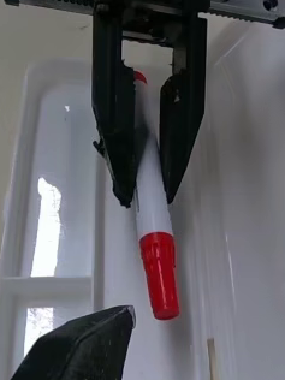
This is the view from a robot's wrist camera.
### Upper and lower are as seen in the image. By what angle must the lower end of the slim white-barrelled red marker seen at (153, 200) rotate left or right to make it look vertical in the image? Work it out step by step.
Ends: lower (165, 319); upper (140, 71)
Result: Turn it left by 6 degrees

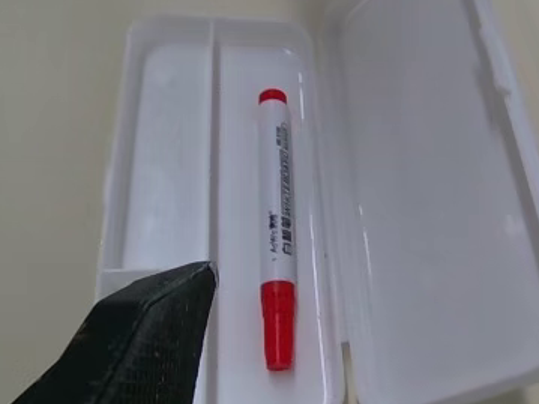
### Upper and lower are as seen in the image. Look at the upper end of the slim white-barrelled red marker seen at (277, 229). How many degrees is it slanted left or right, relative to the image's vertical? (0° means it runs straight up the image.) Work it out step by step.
Ends: upper (274, 89); lower (281, 370)
Result: Left by 1 degree

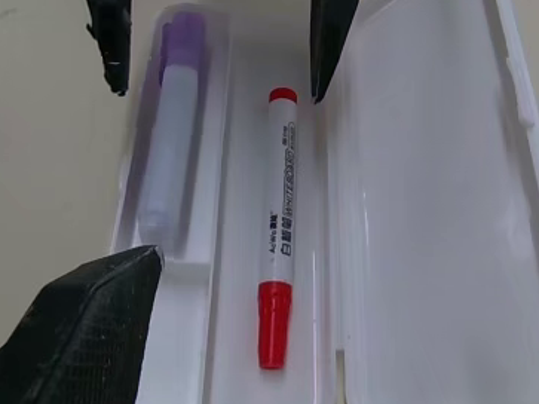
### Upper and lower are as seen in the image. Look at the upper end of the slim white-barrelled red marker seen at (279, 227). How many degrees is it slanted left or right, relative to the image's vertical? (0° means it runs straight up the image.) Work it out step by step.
Ends: upper (287, 88); lower (271, 369)
Result: Right by 3 degrees

